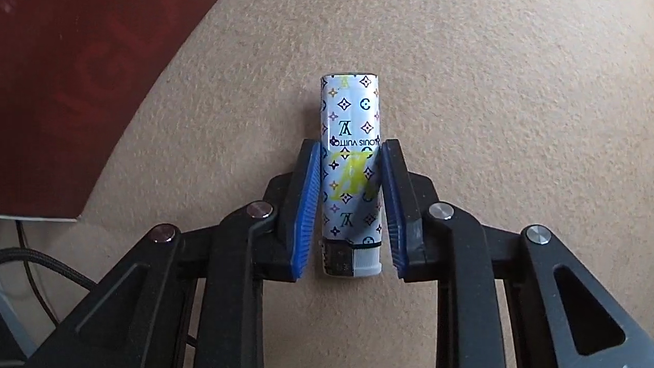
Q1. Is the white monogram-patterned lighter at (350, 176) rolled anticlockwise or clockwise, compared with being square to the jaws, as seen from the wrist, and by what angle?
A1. 1° anticlockwise

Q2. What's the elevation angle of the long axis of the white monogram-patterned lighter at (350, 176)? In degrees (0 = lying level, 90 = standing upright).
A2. 7°

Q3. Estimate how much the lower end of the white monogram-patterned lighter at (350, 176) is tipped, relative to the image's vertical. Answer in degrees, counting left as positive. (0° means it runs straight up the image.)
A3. -1

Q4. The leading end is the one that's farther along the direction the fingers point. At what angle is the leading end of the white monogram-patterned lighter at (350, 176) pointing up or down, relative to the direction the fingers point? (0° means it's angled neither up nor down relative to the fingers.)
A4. 61° up

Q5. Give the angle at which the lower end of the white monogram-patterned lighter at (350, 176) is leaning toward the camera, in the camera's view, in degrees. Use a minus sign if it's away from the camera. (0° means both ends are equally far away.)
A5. -5

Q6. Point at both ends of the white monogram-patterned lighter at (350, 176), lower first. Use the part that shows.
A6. (351, 277) and (349, 73)

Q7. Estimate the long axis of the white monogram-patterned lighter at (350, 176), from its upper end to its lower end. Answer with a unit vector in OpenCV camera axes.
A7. (0.01, 0.99, 0.11)

